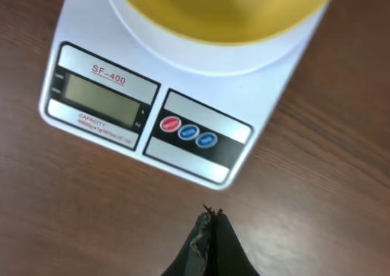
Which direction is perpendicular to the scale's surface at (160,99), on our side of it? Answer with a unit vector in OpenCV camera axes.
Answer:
x=-0.06, y=0.35, z=-0.94
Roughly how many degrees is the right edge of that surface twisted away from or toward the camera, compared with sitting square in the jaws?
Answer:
2° away from the camera
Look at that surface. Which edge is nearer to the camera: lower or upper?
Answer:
the upper edge
